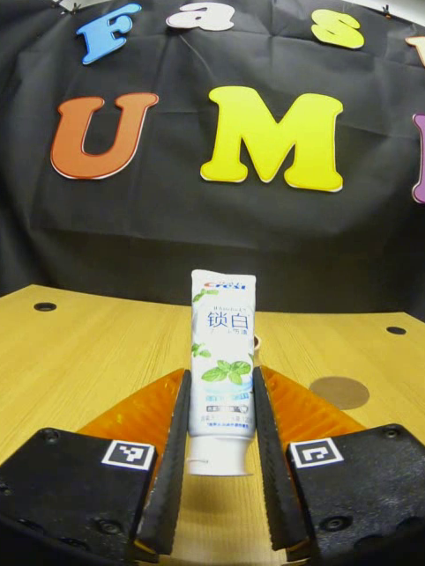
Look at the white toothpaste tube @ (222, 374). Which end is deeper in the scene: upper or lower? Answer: Upper
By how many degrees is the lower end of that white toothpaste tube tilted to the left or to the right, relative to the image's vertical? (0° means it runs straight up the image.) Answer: Left by 1°
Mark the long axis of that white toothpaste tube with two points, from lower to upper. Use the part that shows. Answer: (220, 475) and (225, 270)
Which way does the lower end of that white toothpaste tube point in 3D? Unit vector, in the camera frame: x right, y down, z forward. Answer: x=-0.04, y=0.86, z=-0.51
